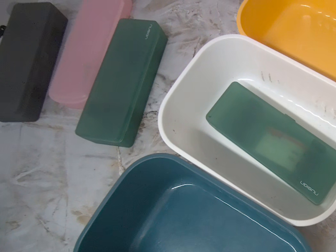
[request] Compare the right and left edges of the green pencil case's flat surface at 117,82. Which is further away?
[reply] Left.
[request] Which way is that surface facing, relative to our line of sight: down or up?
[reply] Up.
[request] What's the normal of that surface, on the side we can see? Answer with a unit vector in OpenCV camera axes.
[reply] x=-0.51, y=-0.45, z=-0.74
